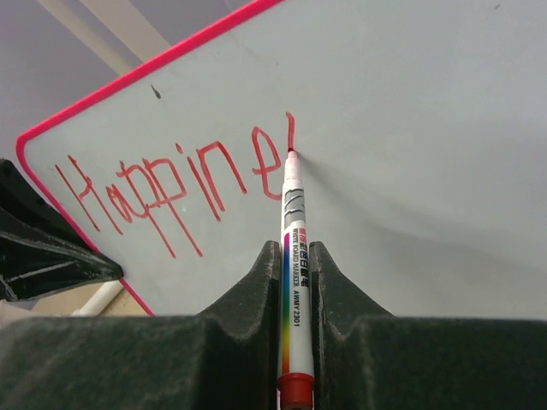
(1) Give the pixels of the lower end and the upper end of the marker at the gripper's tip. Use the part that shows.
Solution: (298, 409) and (291, 149)
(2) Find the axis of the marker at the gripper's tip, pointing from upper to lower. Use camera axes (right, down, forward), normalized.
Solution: [-0.03, 0.55, -0.84]
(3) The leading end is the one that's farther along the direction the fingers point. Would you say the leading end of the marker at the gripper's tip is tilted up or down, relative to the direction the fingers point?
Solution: Down
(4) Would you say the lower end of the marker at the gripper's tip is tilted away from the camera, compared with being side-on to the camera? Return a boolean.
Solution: False
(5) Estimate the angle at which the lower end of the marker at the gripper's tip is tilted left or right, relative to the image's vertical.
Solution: Right by 1°
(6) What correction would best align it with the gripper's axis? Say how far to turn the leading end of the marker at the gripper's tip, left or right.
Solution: Turn it right by 2°
